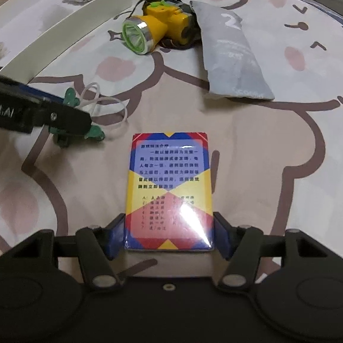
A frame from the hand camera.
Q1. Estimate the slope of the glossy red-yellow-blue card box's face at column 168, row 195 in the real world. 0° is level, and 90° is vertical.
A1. 0 deg

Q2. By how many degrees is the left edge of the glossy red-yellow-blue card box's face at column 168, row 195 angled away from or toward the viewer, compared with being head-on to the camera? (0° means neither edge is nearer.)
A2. Away from the viewer by 4 deg

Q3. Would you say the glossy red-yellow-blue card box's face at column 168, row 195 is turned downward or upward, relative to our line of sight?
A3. Upward

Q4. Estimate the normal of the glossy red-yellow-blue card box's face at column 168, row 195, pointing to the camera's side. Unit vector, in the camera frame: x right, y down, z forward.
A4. [-0.06, -0.37, -0.93]

